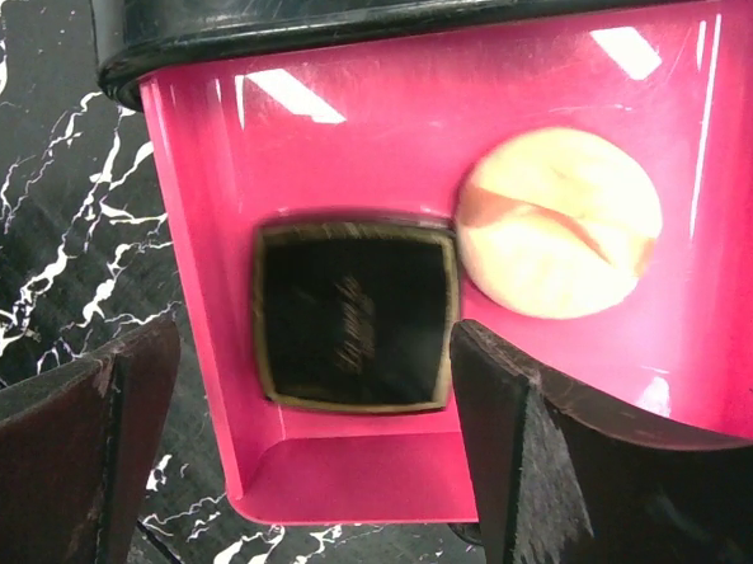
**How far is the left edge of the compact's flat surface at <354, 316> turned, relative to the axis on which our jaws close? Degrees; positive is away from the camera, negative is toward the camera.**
6

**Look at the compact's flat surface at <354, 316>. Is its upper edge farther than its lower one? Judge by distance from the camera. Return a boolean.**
false

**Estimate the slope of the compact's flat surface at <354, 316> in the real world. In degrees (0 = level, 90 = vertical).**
9°

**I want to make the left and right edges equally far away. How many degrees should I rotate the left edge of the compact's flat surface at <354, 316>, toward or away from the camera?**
turn it toward the camera by 4°

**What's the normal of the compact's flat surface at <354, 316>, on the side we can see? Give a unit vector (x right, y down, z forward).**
(-0.02, 0.25, -0.97)

